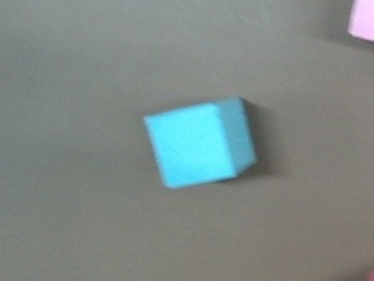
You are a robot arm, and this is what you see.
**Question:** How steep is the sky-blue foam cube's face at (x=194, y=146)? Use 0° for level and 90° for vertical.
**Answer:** 1 degree

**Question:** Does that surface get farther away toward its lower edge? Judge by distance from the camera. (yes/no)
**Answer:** yes

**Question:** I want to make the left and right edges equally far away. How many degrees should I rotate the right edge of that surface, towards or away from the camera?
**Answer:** turn it away from the camera by 23 degrees

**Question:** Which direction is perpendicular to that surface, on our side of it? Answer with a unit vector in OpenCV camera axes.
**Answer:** x=-0.40, y=0.17, z=-0.90

